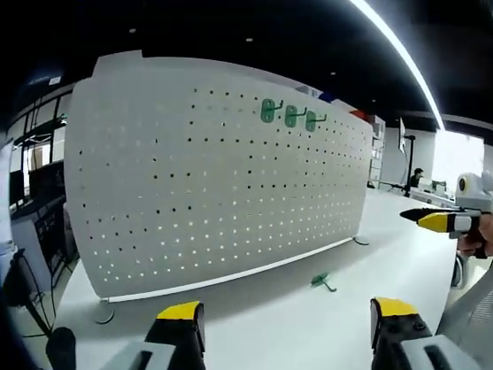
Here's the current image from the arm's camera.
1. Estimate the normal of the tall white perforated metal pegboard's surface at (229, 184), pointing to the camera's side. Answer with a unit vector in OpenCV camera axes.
(0.42, 0.16, -0.89)
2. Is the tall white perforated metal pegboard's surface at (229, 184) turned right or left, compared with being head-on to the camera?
Right.
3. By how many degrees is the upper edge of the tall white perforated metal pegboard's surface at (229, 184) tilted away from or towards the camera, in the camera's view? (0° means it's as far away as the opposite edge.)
10 deg towards.
